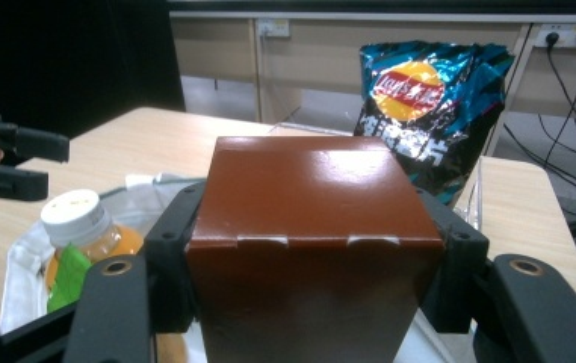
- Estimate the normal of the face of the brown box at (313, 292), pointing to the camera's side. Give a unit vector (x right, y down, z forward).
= (0.08, 0.55, -0.83)
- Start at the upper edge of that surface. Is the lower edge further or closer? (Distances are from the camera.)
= further
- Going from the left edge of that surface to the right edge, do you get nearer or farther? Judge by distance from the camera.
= farther
